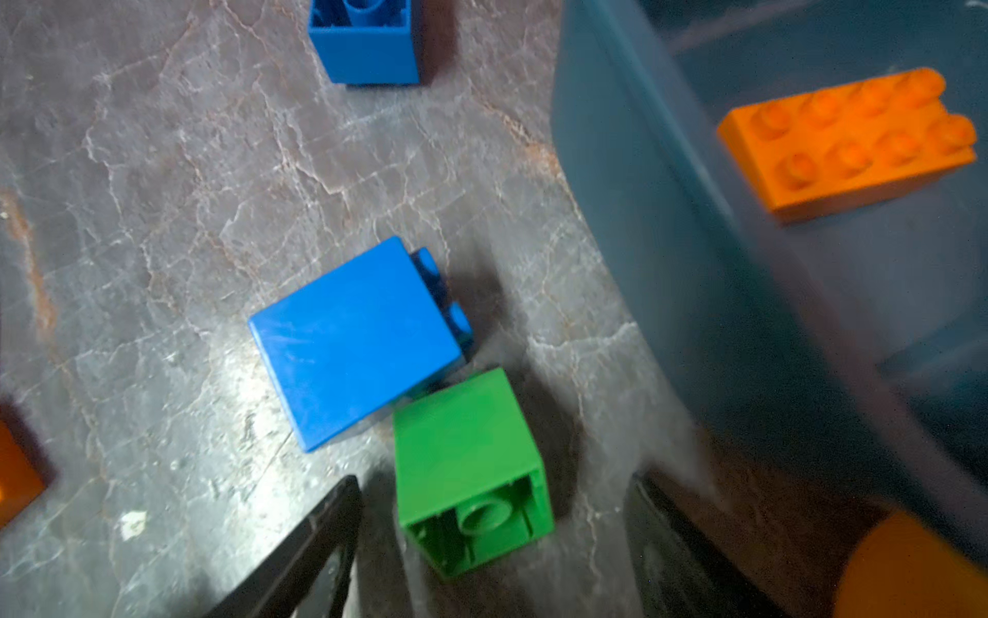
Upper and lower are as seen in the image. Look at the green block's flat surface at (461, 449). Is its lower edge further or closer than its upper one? Closer
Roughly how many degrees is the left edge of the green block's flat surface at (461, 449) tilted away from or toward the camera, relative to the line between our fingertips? Away by 12 degrees
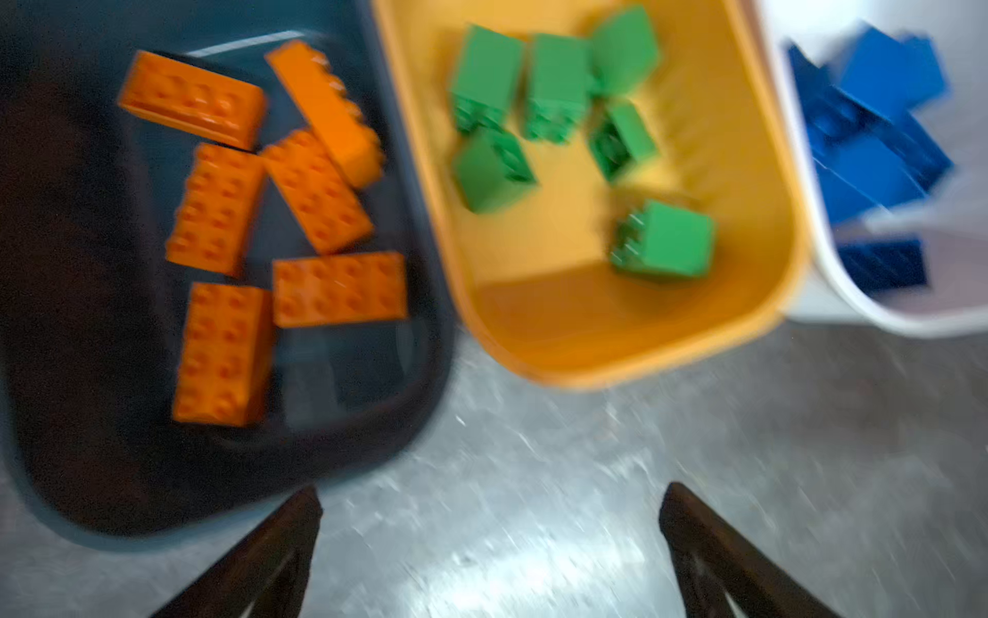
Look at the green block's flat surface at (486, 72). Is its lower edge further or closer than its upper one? Closer
